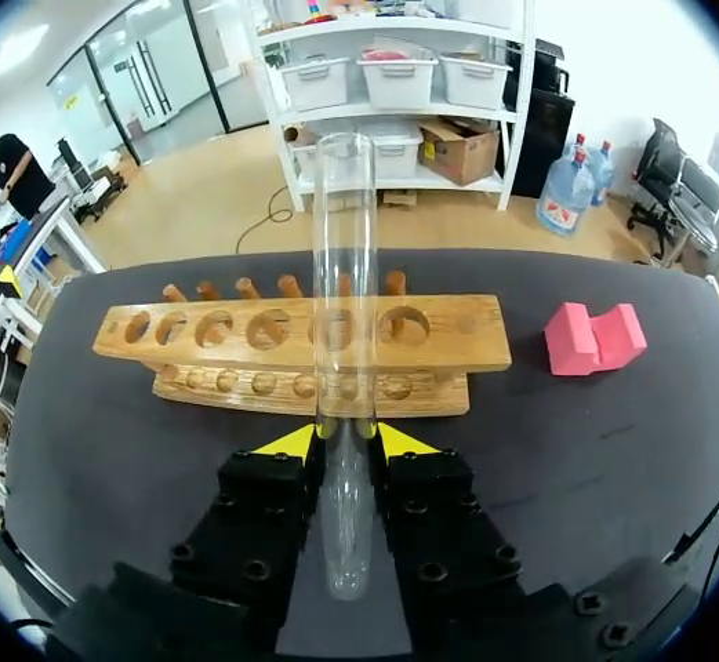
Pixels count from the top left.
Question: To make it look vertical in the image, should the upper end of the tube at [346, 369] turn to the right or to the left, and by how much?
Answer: turn it right by 1°

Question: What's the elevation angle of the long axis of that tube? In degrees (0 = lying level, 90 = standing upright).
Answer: 26°

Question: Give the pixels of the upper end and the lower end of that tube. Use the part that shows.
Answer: [345, 134] and [351, 599]

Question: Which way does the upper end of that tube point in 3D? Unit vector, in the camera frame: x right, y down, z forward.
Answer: [-0.01, -1.00, 0.05]

